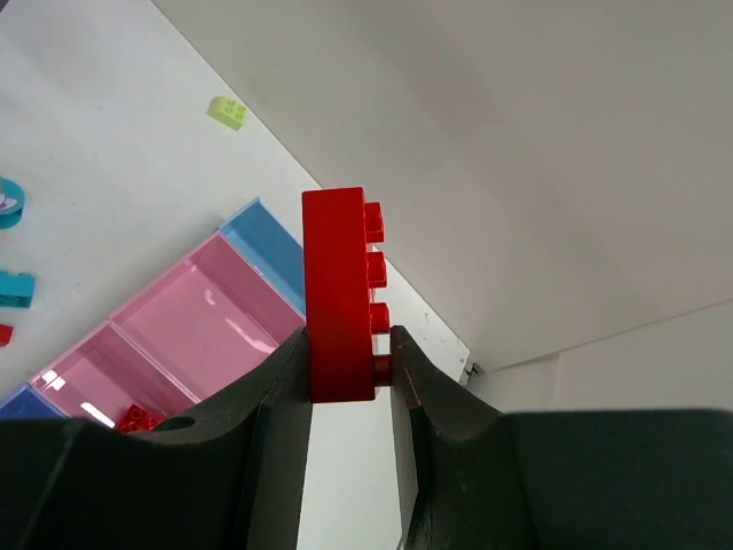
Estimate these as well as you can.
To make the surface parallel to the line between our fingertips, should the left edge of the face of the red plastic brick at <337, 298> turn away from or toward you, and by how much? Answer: Turn it 2 deg toward me.
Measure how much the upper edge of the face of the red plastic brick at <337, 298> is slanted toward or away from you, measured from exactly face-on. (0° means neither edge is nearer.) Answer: 2 deg away from me.
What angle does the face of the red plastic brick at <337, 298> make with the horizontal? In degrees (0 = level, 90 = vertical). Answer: 46 deg.
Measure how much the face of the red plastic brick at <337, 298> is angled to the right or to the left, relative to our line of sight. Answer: 6 deg to the left.
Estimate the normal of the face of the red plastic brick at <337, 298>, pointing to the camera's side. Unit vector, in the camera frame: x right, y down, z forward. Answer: x=-0.04, y=-0.08, z=-1.00
